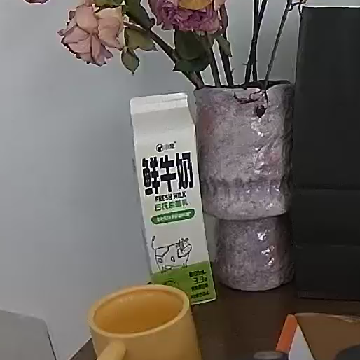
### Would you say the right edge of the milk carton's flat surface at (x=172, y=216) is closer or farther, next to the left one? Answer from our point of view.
farther

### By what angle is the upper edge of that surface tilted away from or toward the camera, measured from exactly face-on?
toward by 13°

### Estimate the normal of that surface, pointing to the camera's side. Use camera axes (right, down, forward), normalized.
[0.17, 0.17, -0.97]

